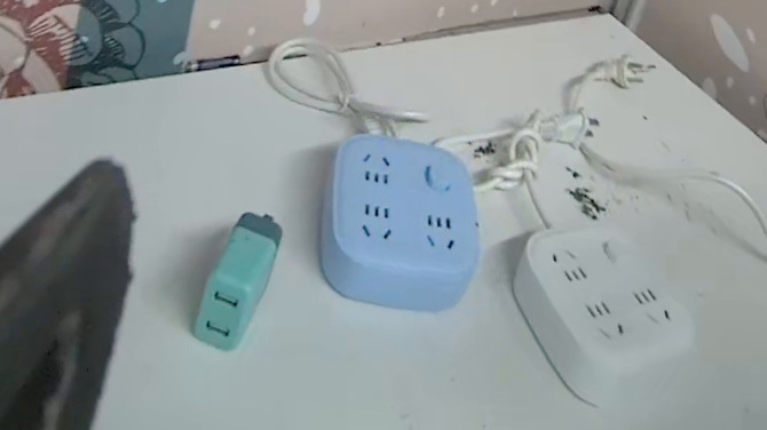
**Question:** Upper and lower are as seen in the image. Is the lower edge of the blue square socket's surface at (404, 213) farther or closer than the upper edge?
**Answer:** Closer

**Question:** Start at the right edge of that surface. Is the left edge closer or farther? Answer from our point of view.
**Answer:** Closer

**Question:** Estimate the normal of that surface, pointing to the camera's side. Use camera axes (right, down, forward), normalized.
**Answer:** (0.28, -0.64, -0.72)

